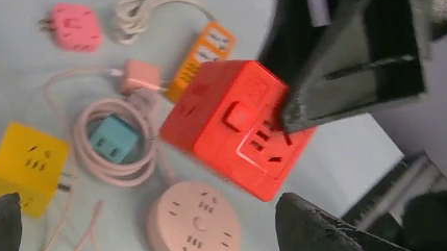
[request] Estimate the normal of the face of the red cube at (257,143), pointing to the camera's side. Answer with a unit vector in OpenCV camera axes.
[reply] (0.46, 0.11, -0.88)
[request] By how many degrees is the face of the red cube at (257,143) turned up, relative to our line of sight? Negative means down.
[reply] -10
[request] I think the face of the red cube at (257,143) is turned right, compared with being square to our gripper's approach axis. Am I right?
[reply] Yes
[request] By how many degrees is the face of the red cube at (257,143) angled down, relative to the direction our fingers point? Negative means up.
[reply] -41
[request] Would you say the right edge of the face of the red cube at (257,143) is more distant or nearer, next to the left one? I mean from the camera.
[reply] More distant
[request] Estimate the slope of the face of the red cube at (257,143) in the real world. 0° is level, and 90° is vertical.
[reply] 39°
